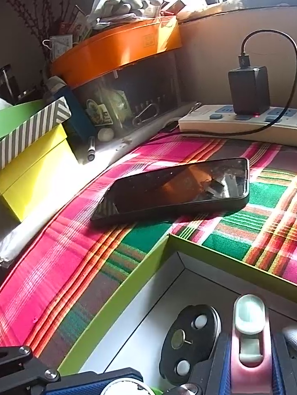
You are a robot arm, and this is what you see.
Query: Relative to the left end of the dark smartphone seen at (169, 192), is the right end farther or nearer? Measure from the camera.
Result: Nearer
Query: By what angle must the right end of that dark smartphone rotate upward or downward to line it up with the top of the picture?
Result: Turn it 10° downward
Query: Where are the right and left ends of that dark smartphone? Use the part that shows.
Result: (250, 181) and (89, 209)
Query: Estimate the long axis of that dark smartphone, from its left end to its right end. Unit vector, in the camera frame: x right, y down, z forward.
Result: (0.90, -0.15, -0.42)
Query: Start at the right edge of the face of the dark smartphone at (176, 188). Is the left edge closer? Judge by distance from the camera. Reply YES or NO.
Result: NO
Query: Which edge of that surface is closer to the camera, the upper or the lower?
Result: The lower edge
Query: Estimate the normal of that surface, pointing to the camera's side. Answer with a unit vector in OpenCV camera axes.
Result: (-0.38, -0.77, -0.51)
